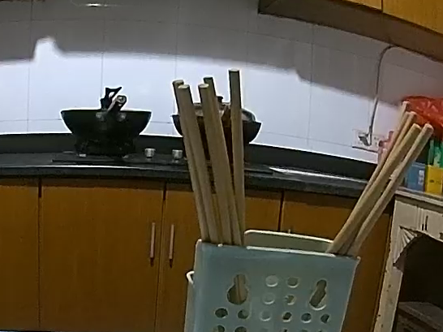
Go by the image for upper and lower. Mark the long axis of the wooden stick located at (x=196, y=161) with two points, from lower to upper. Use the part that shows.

(x=210, y=243) and (x=180, y=80)

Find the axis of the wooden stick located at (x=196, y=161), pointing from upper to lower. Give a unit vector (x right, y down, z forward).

x=0.12, y=0.88, z=0.45

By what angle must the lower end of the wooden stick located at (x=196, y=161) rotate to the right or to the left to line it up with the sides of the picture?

Turn it 11 deg left.

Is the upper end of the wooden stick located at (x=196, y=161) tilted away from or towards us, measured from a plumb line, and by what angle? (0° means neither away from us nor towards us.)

25 deg towards.

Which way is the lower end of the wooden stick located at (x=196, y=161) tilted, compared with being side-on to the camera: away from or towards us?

Away.

